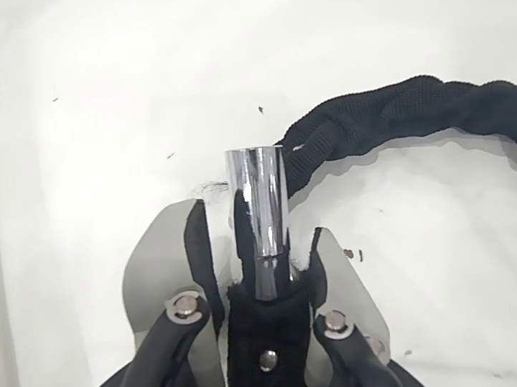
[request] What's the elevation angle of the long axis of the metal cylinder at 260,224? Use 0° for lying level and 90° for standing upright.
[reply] 15 degrees
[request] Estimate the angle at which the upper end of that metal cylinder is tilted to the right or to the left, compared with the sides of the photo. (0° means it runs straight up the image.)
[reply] 7 degrees left
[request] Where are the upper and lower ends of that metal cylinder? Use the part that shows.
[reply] 251,147 and 269,300
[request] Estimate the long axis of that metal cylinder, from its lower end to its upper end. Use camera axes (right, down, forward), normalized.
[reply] [-0.12, -0.98, 0.13]
